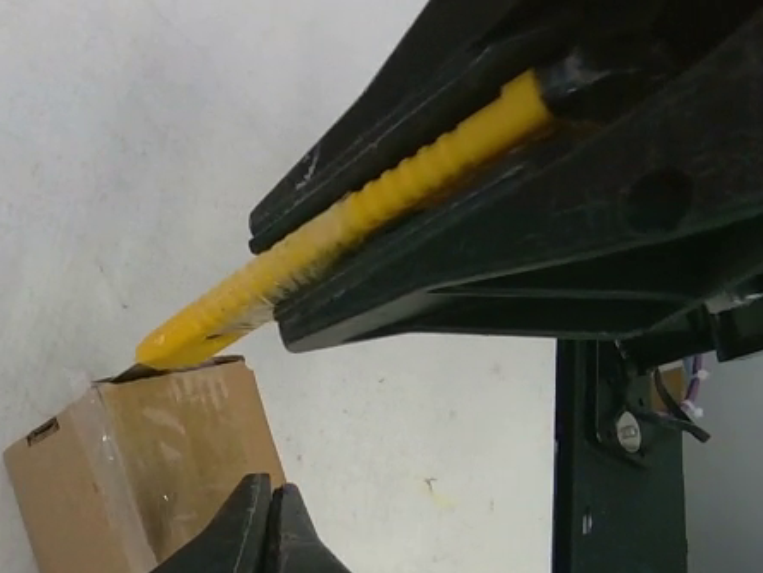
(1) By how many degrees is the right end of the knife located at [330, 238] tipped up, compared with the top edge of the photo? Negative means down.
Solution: 35
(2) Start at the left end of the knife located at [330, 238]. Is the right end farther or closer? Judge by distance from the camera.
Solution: closer
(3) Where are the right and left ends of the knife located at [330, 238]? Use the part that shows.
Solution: [544, 90] and [141, 370]
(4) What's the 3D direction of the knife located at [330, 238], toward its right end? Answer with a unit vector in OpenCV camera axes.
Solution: [0.76, -0.44, -0.48]
